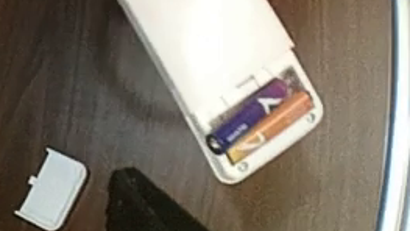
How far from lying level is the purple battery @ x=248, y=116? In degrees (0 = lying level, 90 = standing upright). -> 8°
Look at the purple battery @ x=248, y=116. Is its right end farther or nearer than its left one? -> farther
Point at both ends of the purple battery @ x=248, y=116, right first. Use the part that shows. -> x=286, y=82 and x=210, y=148
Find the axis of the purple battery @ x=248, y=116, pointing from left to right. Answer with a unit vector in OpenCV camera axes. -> [0.77, -0.61, 0.20]
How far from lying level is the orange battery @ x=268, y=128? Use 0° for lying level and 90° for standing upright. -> 9°
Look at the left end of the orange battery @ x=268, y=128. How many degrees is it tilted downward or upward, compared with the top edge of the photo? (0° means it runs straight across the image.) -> 38° downward
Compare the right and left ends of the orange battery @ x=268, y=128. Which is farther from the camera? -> the right end
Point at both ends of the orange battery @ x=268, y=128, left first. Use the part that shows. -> x=228, y=159 and x=308, y=95
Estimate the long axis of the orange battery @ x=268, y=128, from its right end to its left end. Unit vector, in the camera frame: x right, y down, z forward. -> [-0.81, 0.55, -0.21]
